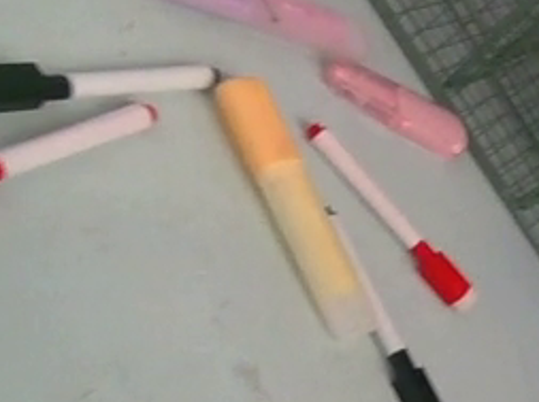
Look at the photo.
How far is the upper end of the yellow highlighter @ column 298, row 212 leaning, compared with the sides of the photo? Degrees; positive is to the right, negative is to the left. -26
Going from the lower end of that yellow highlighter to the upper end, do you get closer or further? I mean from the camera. further
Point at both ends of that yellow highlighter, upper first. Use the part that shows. column 232, row 77 and column 358, row 336
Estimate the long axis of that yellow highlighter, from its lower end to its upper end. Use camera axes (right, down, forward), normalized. x=-0.40, y=-0.89, z=0.21
